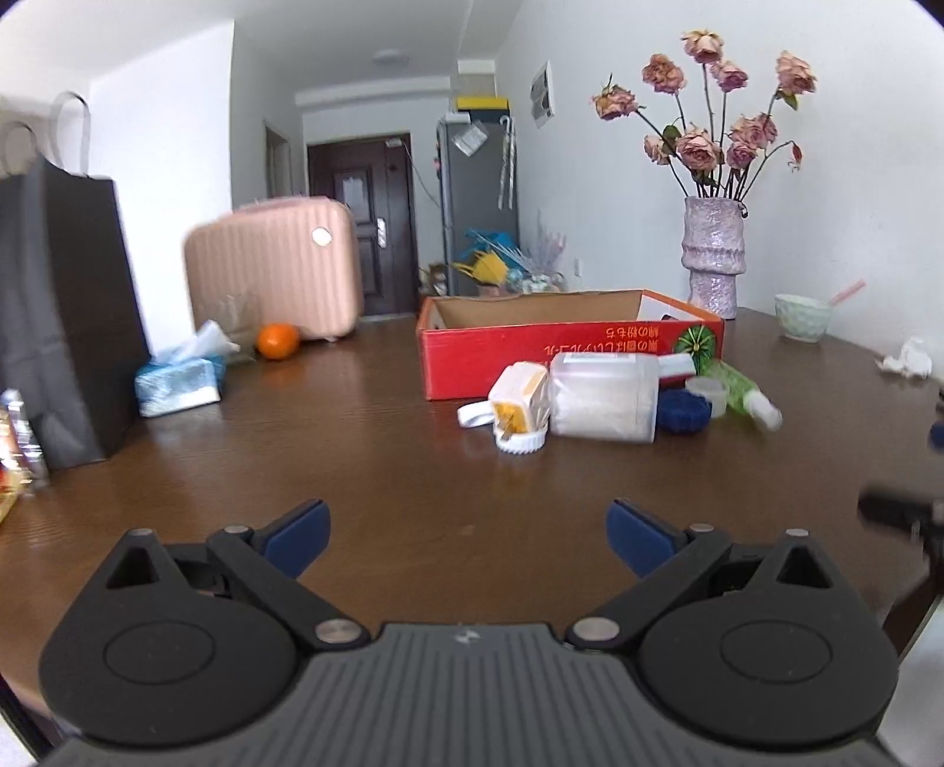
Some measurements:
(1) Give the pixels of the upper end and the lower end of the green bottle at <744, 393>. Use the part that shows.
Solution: <708, 358> and <778, 429>
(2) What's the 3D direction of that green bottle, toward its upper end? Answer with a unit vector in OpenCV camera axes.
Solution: x=0.00, y=-0.45, z=0.89
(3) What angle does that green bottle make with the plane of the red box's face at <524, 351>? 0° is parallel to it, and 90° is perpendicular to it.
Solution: 82°
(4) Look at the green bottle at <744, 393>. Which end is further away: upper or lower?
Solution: upper
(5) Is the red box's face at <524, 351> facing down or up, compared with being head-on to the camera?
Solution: down
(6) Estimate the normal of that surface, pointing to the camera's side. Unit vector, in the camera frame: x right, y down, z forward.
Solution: x=0.07, y=0.35, z=-0.93
